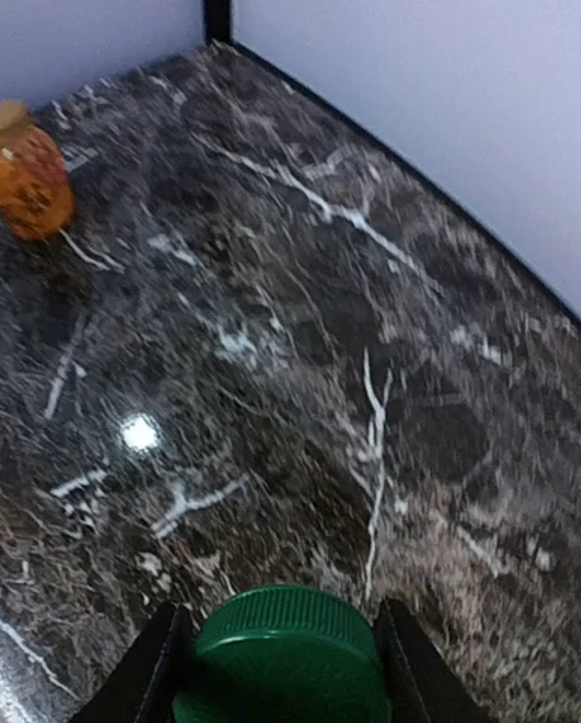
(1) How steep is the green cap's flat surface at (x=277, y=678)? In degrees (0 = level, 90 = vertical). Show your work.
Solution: Normal (right, down, forward): (-0.04, 0.11, -0.99)
Up: (0.06, -0.48, -0.88)
Result: 36 degrees.
